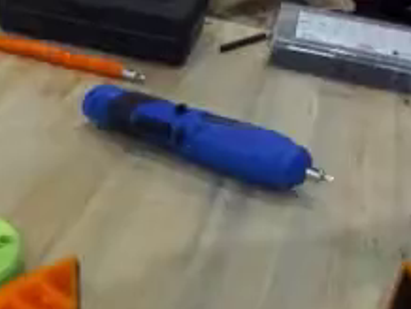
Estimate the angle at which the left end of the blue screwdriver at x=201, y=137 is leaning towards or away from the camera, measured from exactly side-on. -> 20 deg away.
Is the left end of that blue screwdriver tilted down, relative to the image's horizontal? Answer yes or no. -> No.
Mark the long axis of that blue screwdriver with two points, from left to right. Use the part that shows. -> x=85, y=95 and x=321, y=181
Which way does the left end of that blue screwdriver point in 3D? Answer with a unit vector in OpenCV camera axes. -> [-0.88, -0.34, 0.32]
